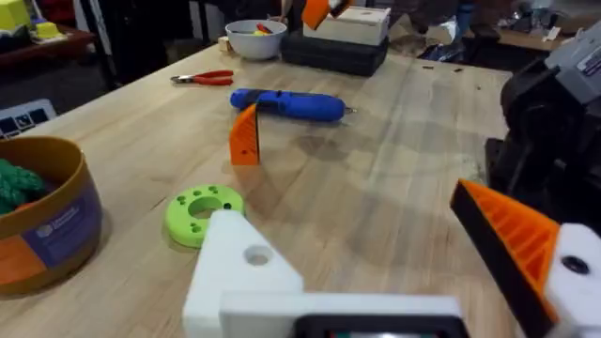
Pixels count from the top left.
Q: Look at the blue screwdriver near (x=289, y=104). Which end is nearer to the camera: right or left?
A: right
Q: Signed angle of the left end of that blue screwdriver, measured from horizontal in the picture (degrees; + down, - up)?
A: -10
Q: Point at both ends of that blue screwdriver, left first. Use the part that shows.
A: (x=230, y=94) and (x=346, y=113)
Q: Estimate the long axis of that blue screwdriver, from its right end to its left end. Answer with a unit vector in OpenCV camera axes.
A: [-0.95, -0.20, 0.23]
